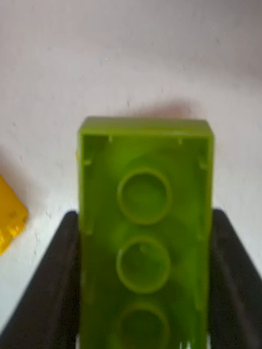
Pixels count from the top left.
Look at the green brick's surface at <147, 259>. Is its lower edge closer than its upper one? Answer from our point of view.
No.

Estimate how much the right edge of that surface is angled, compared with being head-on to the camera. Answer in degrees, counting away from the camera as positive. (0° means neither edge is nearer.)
3

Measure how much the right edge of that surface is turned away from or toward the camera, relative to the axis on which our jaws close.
Away by 1 deg.

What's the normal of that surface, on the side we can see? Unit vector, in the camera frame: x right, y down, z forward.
[0.01, 0.28, -0.96]

